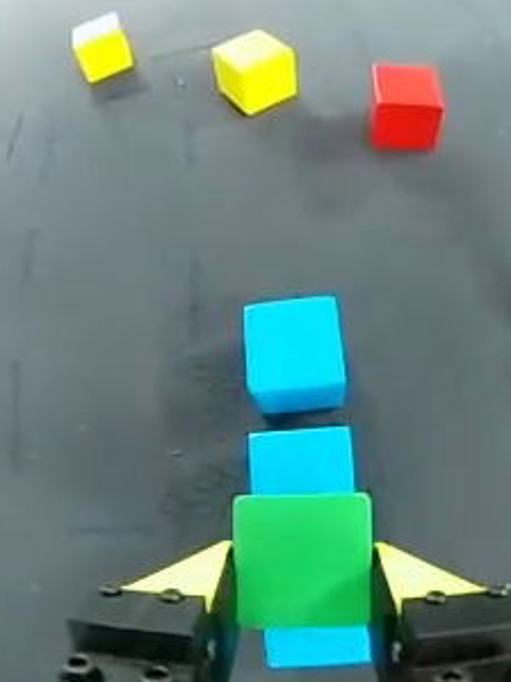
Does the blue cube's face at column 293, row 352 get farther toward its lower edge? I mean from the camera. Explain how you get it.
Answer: Normal (right, down, forward): [-0.14, -0.36, -0.92]
Result: No
